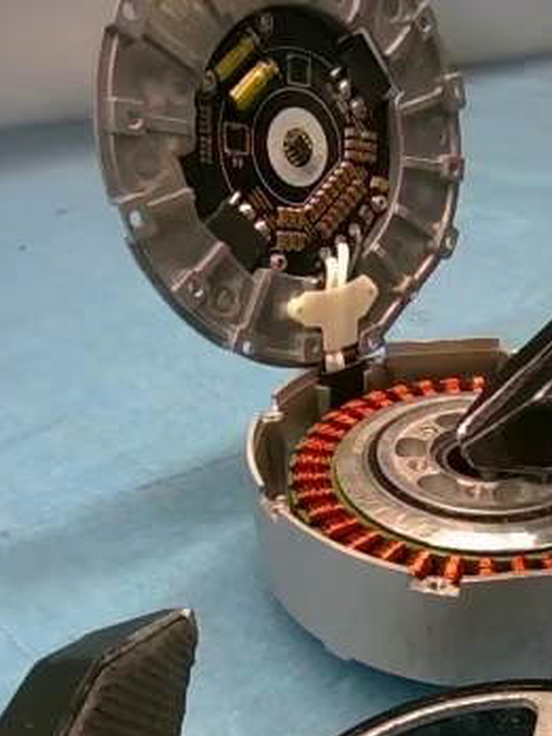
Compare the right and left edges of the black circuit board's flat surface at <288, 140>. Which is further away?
Right.
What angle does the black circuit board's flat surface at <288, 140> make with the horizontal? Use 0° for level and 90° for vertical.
76 deg.
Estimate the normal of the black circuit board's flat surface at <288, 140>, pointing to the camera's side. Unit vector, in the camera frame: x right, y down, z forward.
[0.57, 0.12, -0.81]
